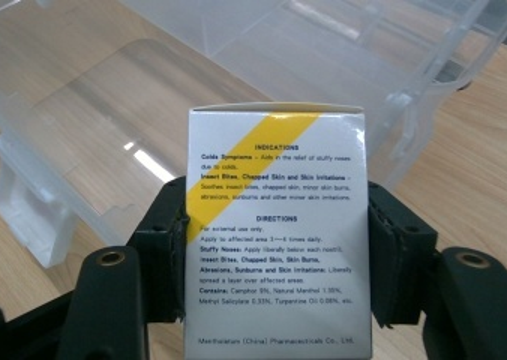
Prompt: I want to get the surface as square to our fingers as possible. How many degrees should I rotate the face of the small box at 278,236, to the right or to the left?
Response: turn it to the right by 1 degree

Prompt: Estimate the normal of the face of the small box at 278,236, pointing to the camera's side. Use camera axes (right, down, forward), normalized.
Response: [0.03, -0.15, -0.99]

